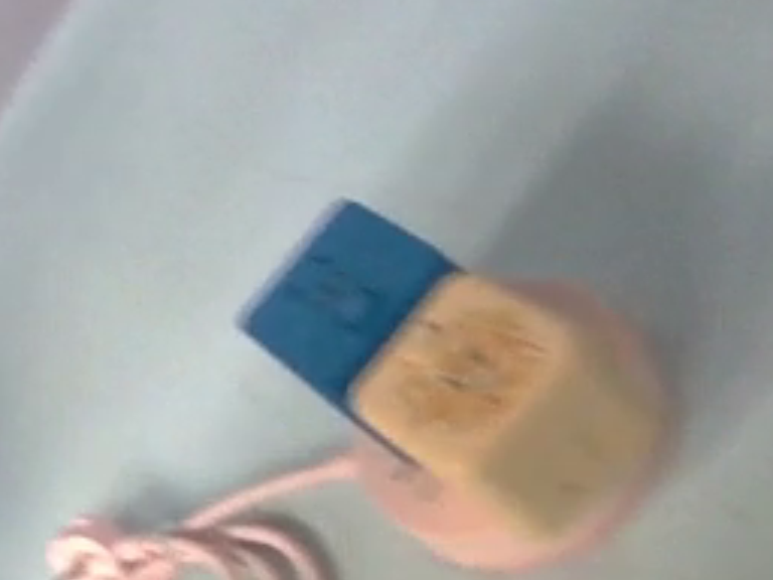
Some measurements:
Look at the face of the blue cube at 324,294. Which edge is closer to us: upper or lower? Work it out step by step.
Normal (right, down, forward): (-0.54, -0.49, -0.68)
Result: lower
